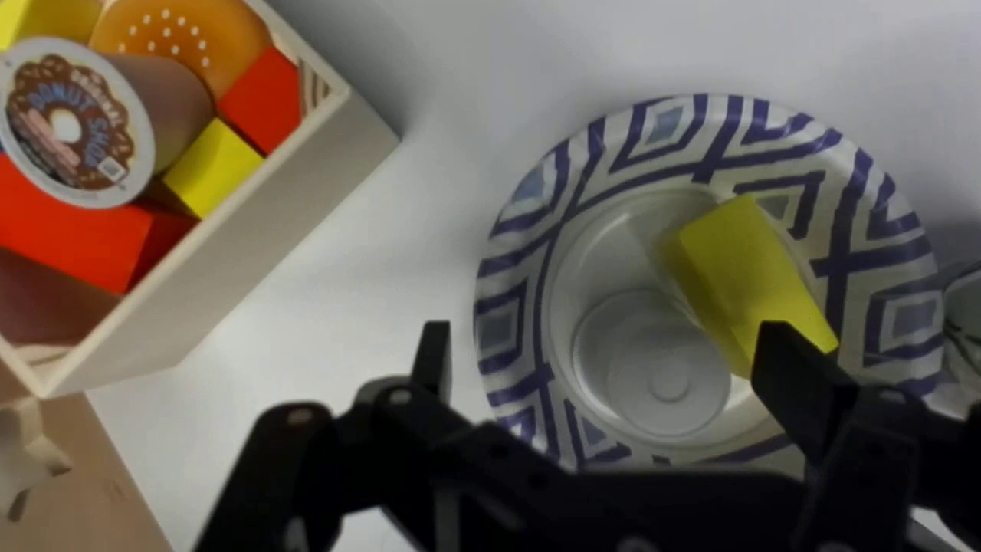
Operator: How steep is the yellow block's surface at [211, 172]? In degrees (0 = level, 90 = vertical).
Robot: 2 deg
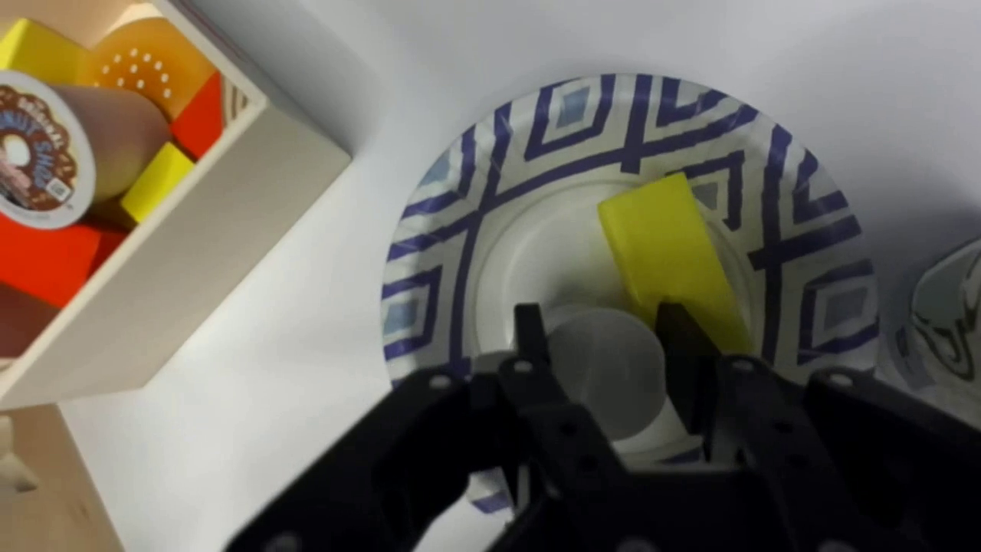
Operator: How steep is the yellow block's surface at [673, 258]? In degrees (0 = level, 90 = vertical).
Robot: 2 deg
